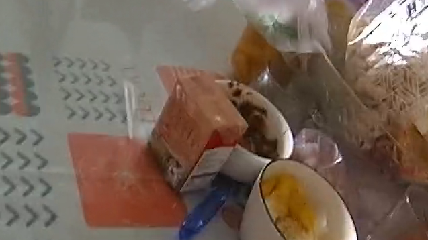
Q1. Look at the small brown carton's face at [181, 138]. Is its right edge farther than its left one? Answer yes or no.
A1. no

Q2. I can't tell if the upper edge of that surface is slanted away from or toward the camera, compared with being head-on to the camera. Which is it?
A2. toward the camera

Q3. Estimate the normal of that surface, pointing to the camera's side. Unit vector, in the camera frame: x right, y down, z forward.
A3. [-0.72, 0.09, -0.69]

